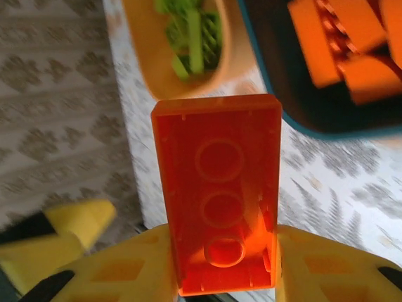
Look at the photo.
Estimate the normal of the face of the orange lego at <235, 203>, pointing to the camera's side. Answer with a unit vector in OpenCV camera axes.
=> x=-0.02, y=0.40, z=-0.92
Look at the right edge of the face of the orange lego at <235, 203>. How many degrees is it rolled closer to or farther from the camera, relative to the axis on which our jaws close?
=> farther by 2°
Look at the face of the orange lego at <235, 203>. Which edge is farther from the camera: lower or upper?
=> lower
